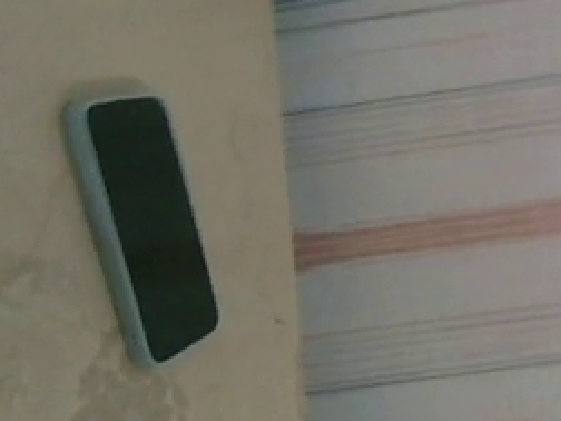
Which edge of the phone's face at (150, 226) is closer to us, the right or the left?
left
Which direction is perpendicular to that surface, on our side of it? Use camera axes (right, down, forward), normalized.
x=0.87, y=-0.12, z=-0.47
